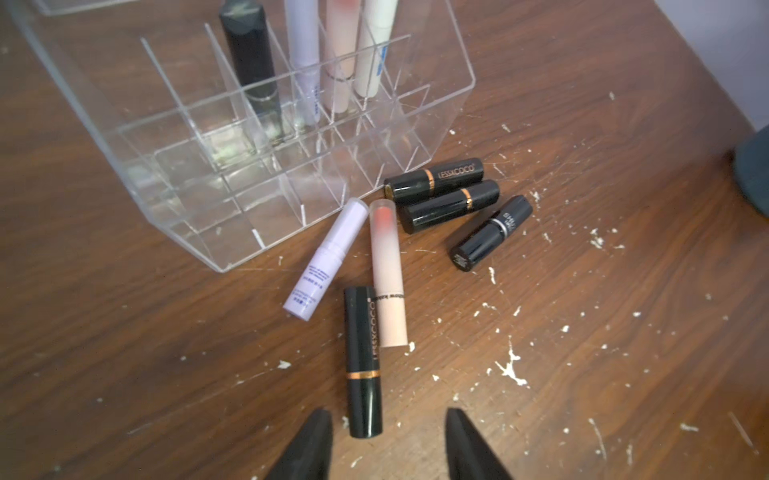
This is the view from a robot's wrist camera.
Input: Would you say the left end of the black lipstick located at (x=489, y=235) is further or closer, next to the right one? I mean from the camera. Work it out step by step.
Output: Ends: left (x=455, y=265); right (x=527, y=200)
Axis, right to left (right, down, forward): [-0.76, 0.54, -0.36]
Result: Closer
